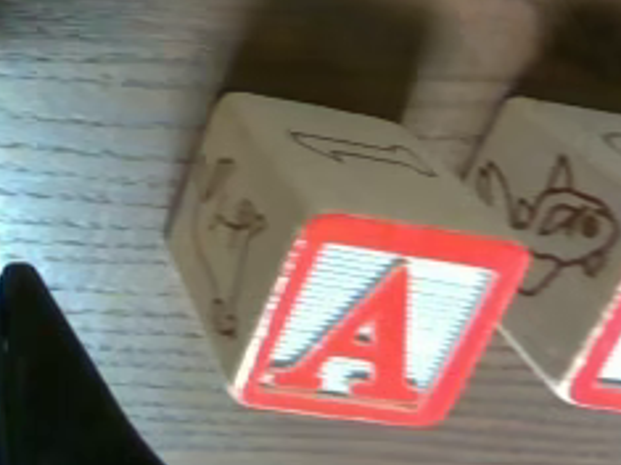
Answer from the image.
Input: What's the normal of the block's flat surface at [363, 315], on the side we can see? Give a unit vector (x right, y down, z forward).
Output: (0.37, 0.57, -0.74)
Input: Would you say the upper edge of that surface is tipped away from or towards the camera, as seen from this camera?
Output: towards the camera
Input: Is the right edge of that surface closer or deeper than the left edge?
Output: deeper
